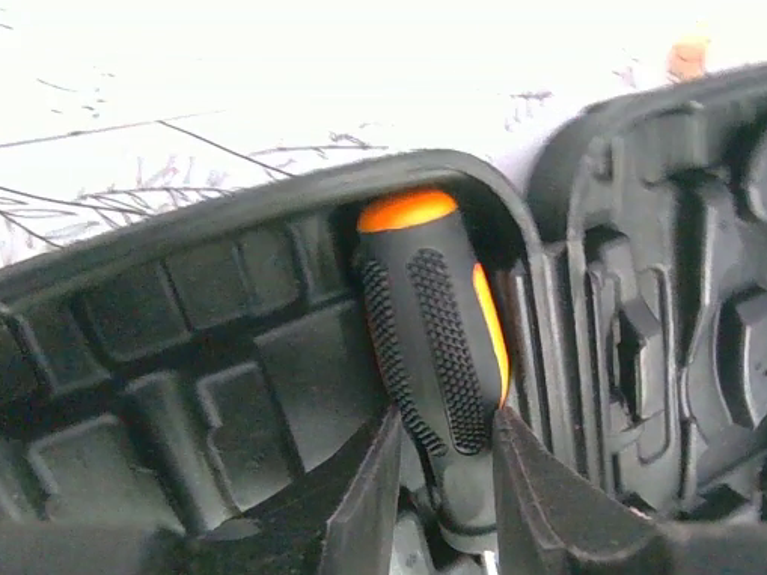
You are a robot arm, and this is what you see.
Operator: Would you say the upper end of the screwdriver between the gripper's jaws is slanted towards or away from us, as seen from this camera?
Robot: towards us
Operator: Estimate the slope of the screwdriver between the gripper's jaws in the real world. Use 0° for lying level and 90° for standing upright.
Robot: 4 deg
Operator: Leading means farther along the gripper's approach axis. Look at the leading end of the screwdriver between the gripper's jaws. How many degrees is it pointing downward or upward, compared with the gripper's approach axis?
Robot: 67 deg upward
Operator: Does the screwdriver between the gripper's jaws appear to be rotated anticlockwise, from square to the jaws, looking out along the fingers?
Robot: yes
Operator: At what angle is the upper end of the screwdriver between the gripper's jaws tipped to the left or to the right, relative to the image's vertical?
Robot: 12 deg to the left
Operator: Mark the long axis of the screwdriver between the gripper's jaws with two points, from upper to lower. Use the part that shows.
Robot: [404, 192] and [461, 457]
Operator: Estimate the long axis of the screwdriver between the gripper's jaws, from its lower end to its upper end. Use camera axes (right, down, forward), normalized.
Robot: [-0.22, -0.92, -0.34]
